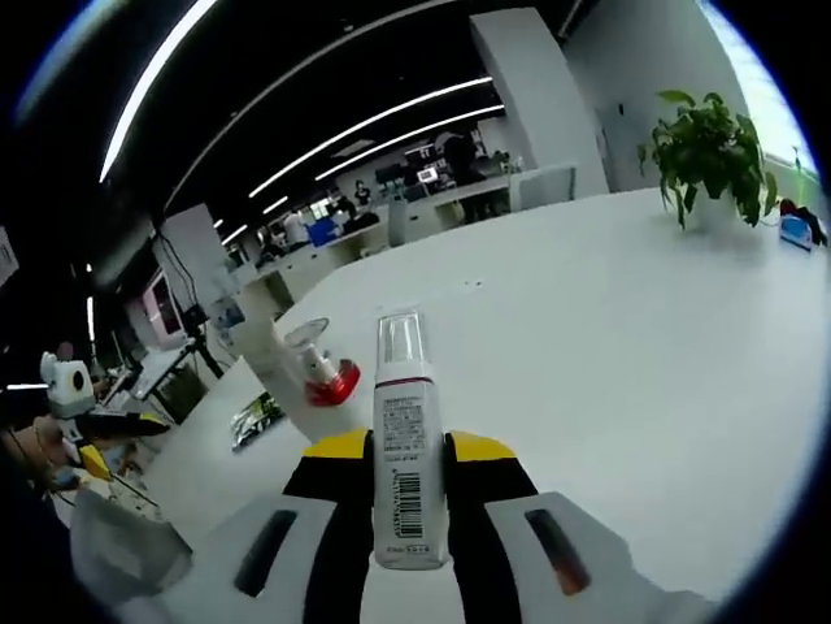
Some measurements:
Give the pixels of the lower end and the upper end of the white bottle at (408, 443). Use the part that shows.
(415, 571) and (402, 311)

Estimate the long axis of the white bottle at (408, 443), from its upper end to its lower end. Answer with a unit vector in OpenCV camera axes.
x=0.06, y=0.76, z=-0.65

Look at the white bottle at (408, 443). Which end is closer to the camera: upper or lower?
the lower end

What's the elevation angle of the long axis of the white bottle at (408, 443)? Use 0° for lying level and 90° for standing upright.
22 deg

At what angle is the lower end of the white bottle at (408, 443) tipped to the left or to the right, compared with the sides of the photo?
to the right by 3 deg

